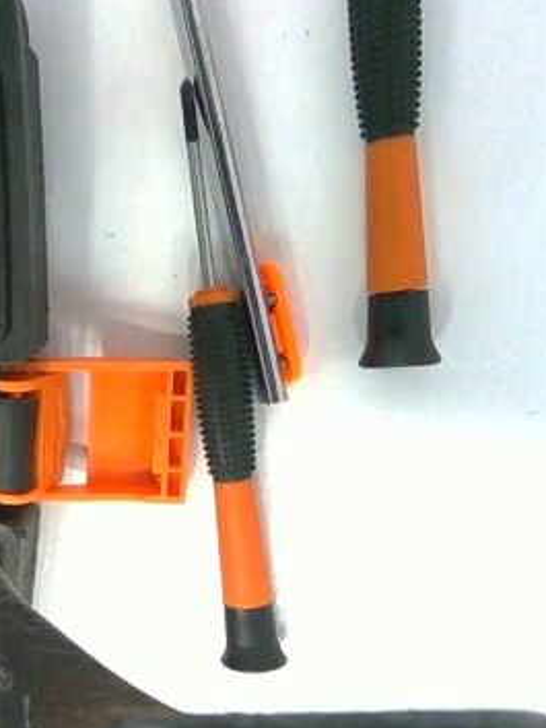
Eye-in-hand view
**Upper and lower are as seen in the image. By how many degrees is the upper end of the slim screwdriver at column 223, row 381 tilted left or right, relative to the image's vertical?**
left by 7 degrees

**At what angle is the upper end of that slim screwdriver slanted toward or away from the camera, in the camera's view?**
toward by 3 degrees

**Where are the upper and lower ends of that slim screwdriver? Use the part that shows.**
column 186, row 81 and column 257, row 673

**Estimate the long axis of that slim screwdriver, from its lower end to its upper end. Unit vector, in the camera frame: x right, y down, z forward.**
x=-0.13, y=-0.99, z=-0.04

